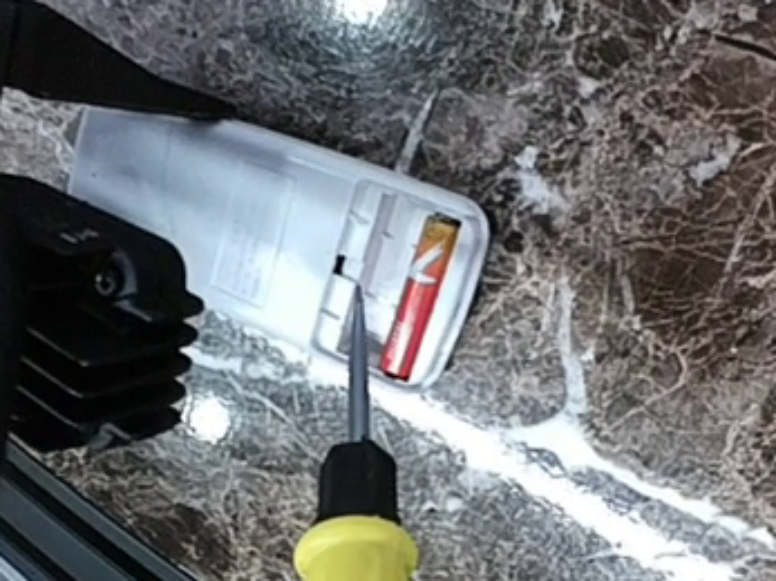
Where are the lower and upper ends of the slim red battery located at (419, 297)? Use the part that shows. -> (392, 377) and (446, 217)
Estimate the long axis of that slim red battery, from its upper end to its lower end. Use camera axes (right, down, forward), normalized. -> [-0.30, 0.92, 0.24]
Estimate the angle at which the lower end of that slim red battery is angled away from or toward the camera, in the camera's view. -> away by 14°
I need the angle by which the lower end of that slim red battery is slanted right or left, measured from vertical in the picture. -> left by 19°
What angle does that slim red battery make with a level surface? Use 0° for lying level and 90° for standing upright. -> 2°
